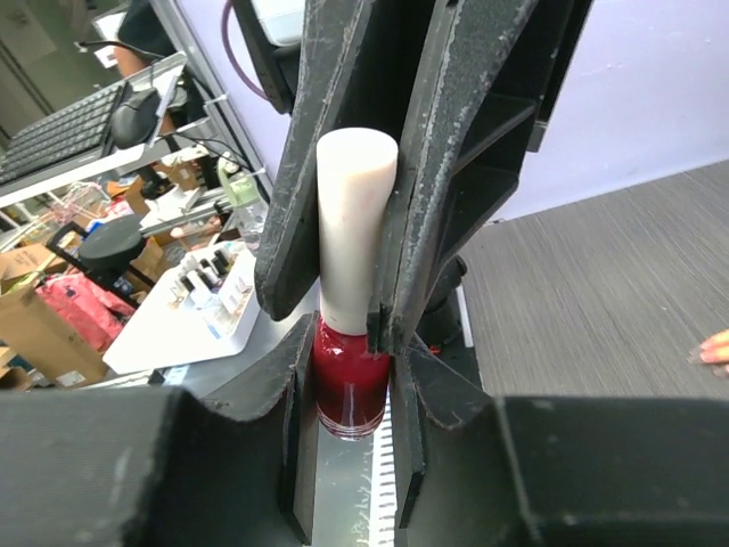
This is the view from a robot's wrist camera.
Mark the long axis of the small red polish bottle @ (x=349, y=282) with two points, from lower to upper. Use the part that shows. (x=344, y=439) and (x=353, y=127)
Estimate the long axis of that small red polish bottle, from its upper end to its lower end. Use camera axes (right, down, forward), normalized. (-0.04, 0.77, 0.64)
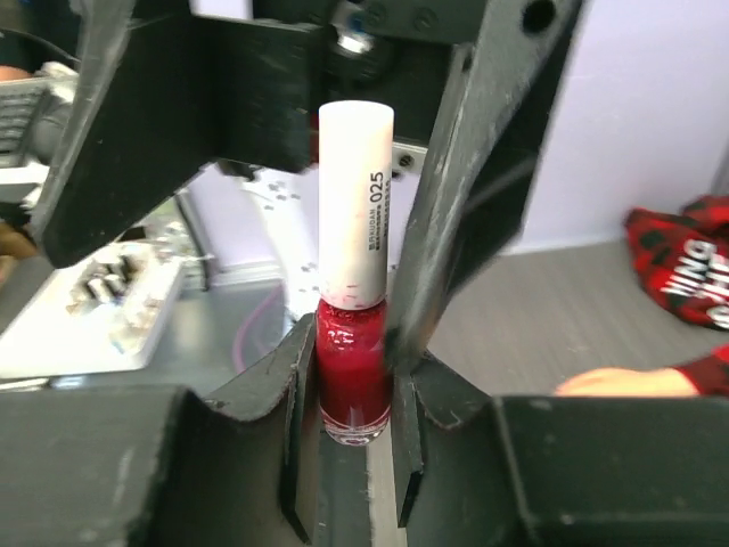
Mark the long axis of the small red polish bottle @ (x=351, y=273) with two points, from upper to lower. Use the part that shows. (x=350, y=100) and (x=351, y=445)
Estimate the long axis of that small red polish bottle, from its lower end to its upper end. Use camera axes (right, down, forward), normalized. (0.01, -0.93, -0.37)
